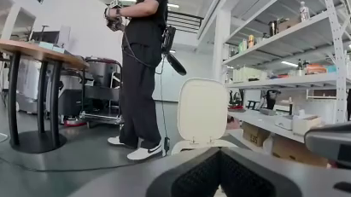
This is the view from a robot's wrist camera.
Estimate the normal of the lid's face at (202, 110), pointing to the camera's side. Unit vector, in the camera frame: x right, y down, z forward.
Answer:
x=-0.02, y=-0.04, z=-1.00
